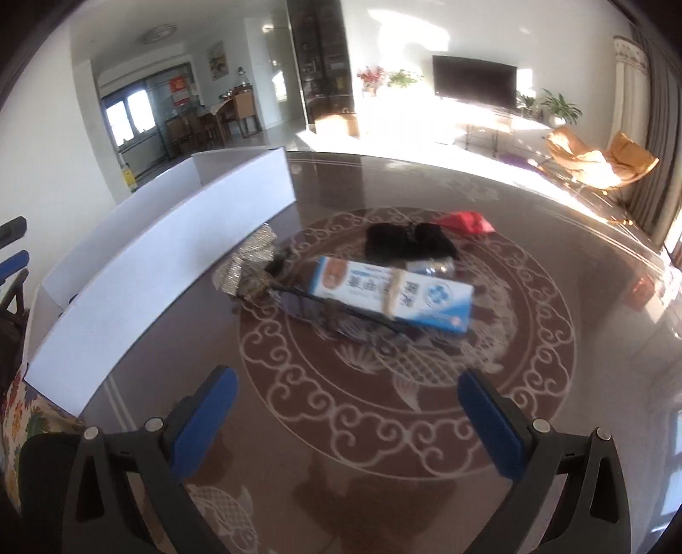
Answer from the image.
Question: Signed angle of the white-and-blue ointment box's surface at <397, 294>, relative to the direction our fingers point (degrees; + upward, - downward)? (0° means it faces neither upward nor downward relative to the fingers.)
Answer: 37

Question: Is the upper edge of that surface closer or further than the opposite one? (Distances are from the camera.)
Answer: Further.

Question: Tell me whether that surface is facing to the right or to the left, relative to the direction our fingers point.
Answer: To the left.

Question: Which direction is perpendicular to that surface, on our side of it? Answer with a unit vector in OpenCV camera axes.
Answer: [-0.28, -0.41, -0.87]

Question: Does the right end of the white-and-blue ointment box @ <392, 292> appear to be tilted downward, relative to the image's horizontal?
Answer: Yes.

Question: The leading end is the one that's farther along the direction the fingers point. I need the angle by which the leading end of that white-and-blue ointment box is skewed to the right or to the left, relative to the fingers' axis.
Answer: 65 degrees to the left.

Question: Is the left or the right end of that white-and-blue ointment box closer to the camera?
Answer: The right end.

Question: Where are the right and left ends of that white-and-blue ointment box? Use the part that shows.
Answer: <471, 313> and <313, 272>

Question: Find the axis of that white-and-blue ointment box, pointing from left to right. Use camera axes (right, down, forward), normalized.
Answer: [0.89, 0.22, -0.39]

